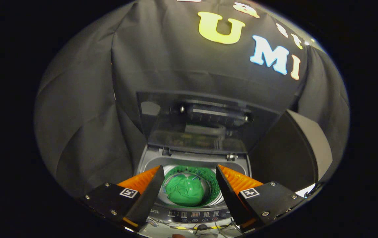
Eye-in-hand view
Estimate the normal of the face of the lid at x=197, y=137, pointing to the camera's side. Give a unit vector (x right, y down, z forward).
[-0.06, 0.61, -0.79]
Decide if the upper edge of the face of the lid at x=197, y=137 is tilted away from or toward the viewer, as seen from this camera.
toward the viewer
